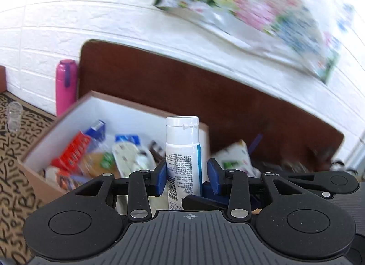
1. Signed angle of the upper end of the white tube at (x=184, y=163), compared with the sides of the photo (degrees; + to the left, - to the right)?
0
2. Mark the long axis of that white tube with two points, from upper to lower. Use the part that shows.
(x=184, y=116) and (x=184, y=210)
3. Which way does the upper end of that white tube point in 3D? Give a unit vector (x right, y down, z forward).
x=0.00, y=-1.00, z=-0.03
